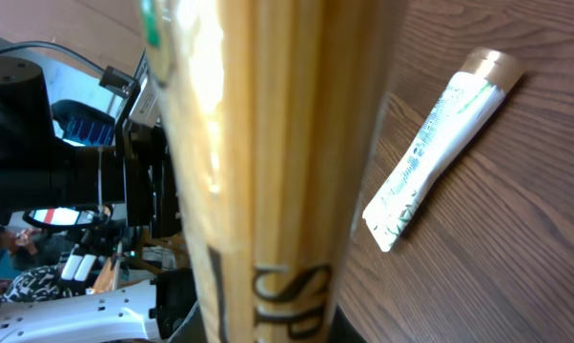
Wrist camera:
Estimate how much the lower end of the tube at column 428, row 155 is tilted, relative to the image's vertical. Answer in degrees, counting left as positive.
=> 36
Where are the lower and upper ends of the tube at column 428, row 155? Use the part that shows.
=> column 366, row 239 and column 504, row 53
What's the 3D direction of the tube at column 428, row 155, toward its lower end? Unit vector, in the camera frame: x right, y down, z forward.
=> (-0.45, 0.82, 0.35)
